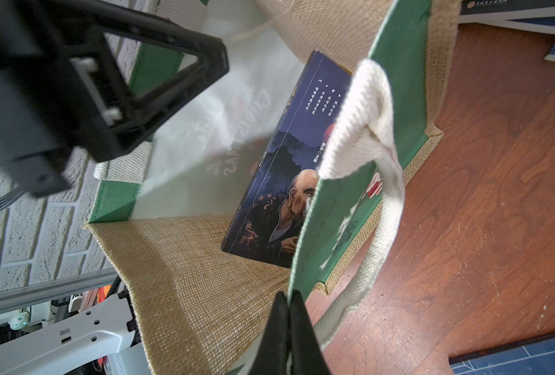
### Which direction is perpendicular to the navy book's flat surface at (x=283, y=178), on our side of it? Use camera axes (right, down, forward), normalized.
(0.25, 0.36, -0.90)

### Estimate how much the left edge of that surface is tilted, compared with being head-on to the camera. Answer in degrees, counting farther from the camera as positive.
-17

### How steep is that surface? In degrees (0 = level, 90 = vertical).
55°

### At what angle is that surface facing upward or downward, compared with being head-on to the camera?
Down by 20°

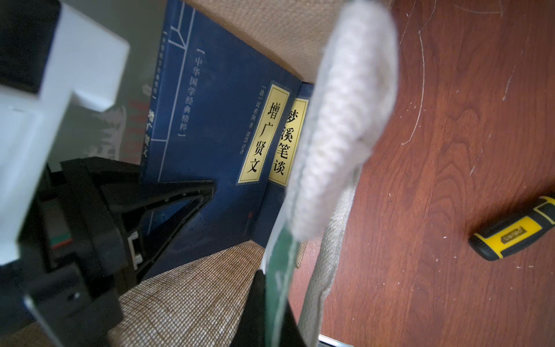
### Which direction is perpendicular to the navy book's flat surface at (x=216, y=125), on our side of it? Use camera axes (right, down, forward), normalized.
(0.70, 0.46, -0.54)

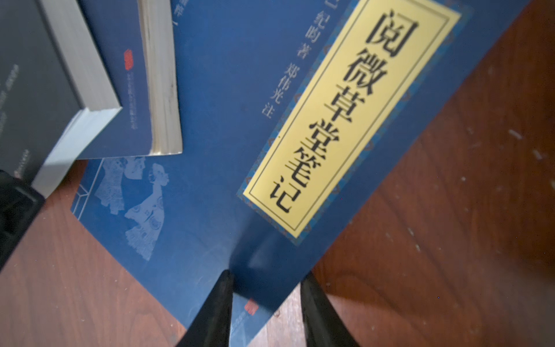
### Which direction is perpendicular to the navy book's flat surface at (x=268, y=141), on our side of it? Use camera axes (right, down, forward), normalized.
(-0.25, 0.12, -0.96)

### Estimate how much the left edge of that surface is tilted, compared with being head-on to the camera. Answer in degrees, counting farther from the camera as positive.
17

